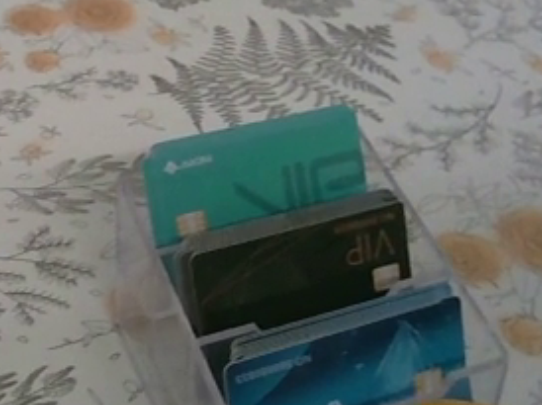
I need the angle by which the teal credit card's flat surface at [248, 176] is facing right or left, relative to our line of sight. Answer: Right by 31 degrees.
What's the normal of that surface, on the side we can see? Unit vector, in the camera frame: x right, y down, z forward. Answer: (0.53, 0.02, -0.85)
